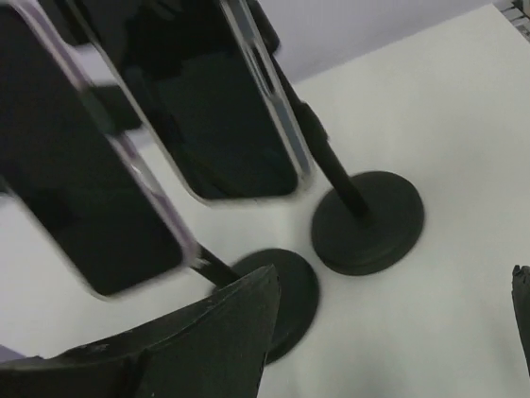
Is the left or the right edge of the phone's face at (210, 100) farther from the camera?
Left

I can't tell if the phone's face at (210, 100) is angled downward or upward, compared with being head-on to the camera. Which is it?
Down

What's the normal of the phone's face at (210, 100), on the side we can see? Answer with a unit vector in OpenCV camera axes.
x=-0.55, y=0.49, z=-0.68

